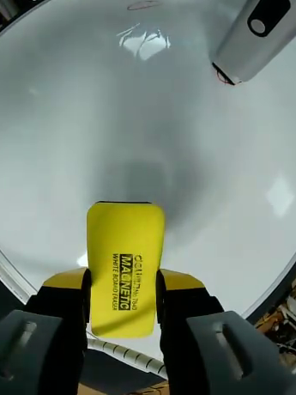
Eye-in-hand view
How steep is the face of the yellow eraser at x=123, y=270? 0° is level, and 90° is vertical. 3°
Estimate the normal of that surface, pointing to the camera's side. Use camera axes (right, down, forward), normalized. (0.11, 0.03, -0.99)
